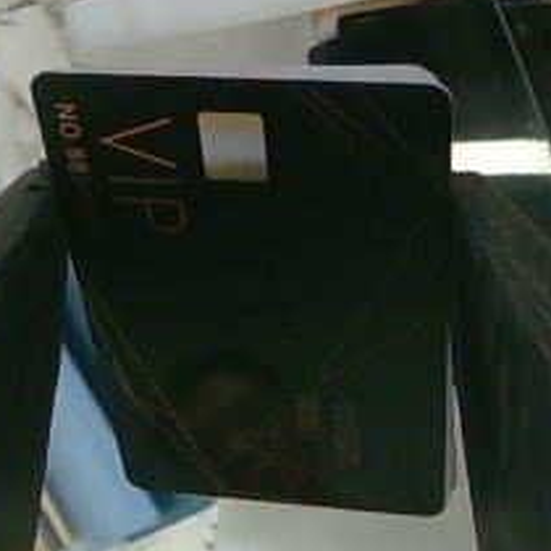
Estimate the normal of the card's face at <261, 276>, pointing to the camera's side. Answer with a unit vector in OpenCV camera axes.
x=-0.19, y=0.65, z=-0.73
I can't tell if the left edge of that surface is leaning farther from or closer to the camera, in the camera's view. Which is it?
farther
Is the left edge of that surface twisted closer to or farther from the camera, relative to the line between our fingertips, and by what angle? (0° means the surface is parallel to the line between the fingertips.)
10 degrees farther
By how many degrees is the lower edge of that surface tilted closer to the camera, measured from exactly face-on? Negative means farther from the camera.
-42
